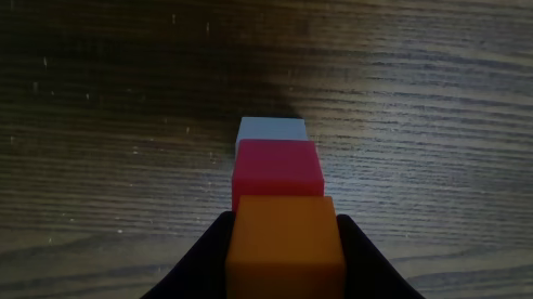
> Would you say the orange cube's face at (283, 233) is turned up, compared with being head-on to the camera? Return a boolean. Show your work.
Normal (right, down, forward): (-0.01, -0.82, -0.57)
Result: true
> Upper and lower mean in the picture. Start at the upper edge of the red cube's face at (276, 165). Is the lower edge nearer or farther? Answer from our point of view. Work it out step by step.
Normal (right, down, forward): (0.00, -0.86, -0.51)
Result: nearer
